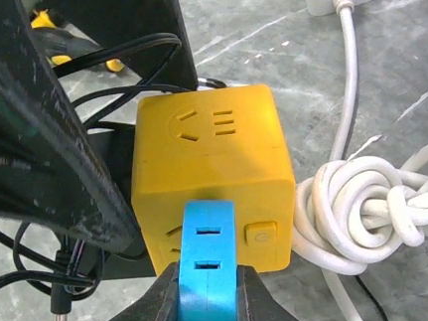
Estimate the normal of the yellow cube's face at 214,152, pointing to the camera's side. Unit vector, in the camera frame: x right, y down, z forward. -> (-0.08, -0.70, -0.71)
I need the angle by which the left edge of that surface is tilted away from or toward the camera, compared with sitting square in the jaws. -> 3 degrees away
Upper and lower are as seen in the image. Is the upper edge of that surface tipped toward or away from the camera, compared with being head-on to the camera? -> Away
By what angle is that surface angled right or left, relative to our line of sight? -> 7 degrees left
